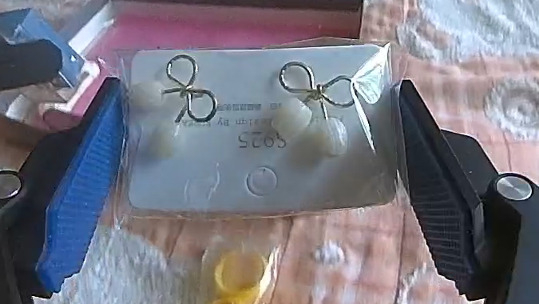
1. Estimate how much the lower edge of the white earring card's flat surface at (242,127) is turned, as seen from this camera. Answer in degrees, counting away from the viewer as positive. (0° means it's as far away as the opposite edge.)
-9
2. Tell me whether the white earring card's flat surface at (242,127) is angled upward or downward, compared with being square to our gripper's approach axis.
Up.
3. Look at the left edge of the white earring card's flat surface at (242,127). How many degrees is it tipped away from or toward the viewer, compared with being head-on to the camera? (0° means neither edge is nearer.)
Away by 4 degrees.
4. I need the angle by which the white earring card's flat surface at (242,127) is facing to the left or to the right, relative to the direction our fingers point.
Left by 3 degrees.
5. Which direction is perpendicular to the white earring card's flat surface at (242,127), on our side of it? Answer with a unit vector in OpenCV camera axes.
[-0.02, -0.11, -0.99]
